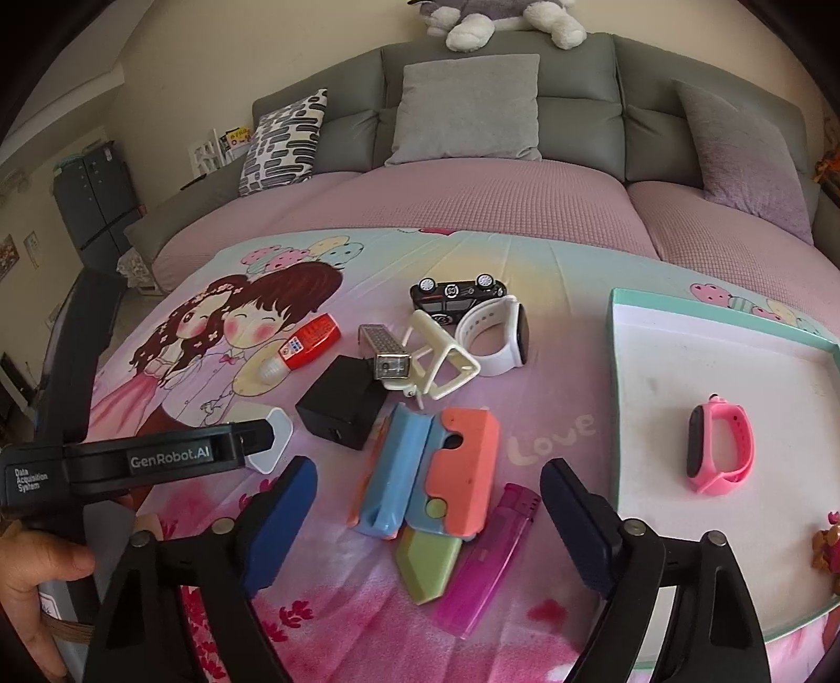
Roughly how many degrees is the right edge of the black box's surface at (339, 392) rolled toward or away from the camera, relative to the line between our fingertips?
toward by 5 degrees
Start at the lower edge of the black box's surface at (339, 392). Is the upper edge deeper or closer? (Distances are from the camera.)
deeper
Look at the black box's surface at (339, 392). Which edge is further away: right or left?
left
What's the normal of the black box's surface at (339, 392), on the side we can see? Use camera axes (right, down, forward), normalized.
[-0.10, -0.79, -0.60]
